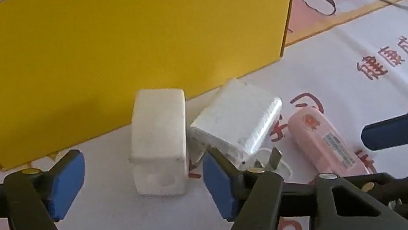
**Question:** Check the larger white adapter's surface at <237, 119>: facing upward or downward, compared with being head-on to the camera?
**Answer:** up

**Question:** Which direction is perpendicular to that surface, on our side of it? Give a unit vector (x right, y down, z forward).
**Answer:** [0.03, -0.64, -0.77]

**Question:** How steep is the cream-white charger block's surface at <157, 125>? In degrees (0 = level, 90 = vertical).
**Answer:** 2°

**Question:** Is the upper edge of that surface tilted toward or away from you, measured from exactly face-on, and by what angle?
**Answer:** away by 38°

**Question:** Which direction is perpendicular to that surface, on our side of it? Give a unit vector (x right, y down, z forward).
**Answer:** [0.05, -0.64, -0.77]

